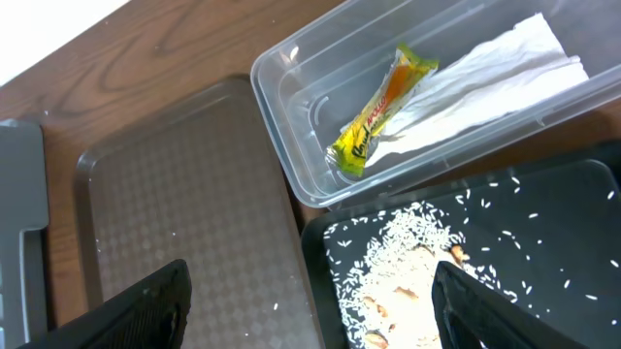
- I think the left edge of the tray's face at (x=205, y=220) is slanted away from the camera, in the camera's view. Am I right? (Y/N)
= Y
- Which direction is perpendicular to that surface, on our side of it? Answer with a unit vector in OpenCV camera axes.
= (-0.31, -0.12, -0.94)
